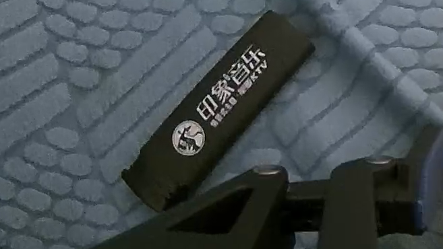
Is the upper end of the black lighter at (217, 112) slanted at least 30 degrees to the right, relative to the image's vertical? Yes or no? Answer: Yes
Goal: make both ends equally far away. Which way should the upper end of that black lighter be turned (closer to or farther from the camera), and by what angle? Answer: Turn it 7 degrees closer to the camera
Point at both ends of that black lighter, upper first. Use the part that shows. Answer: (296, 22) and (144, 204)
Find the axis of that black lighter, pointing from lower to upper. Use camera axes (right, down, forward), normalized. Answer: x=0.65, y=-0.75, z=0.10
